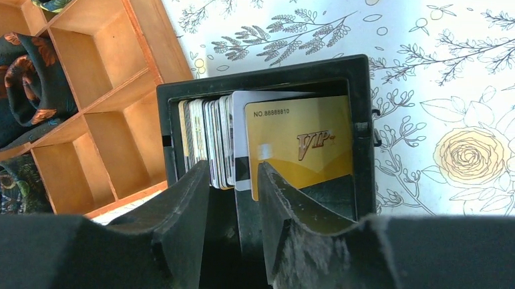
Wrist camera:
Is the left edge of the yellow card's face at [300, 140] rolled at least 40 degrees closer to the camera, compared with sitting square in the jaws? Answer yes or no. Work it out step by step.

Normal (right, down, forward): (0.53, 0.08, -0.84)
Line between the fingertips: (1.00, -0.01, 0.07)
Result: No

